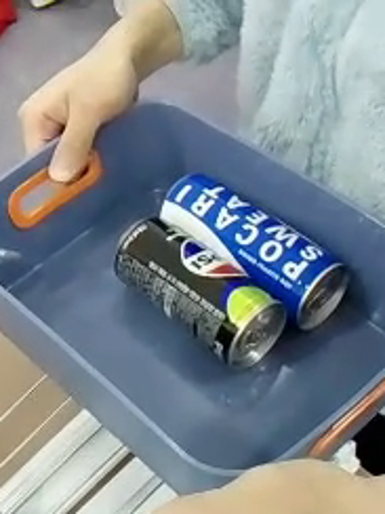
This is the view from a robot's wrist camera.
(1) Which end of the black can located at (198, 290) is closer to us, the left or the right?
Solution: The right end
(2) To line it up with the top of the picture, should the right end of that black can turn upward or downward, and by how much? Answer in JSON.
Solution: {"turn": "up", "degrees": 36}
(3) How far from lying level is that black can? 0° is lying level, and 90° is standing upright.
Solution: 4 deg
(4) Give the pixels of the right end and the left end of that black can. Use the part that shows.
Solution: (272, 345) and (123, 236)
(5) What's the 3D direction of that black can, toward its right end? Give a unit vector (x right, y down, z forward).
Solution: [0.72, 0.51, -0.48]
